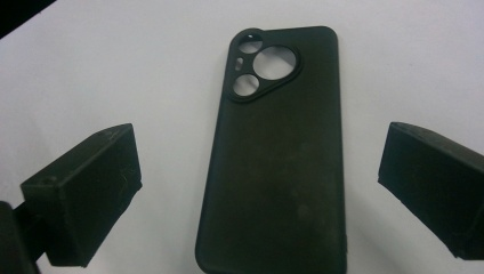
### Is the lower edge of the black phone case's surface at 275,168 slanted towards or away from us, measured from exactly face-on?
towards

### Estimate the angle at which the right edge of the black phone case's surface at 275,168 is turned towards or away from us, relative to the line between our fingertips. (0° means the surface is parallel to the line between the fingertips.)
towards by 12 degrees

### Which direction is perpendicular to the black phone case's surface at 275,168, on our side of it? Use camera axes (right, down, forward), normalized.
[-0.20, -0.40, -0.90]

